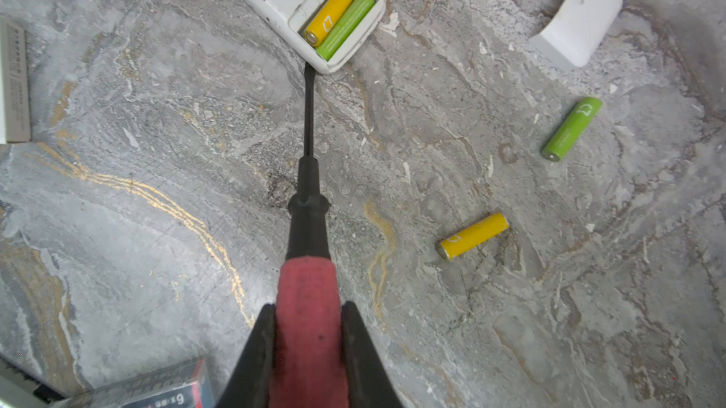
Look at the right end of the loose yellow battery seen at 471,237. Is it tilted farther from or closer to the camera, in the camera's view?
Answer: farther from the camera
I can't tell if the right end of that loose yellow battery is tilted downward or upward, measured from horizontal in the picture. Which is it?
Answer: upward
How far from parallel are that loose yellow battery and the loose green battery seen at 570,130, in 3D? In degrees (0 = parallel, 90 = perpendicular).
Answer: 26°
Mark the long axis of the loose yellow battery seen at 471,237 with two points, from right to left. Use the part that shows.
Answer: 506,218 and 440,254
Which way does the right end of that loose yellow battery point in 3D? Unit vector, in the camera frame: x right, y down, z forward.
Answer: (0.88, -0.42, 0.23)
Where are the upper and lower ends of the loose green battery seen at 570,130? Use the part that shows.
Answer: 594,97 and 548,159
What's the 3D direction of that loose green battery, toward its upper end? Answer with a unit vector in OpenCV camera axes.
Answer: (0.63, -0.77, 0.07)
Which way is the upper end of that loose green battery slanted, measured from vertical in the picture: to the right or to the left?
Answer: to the right
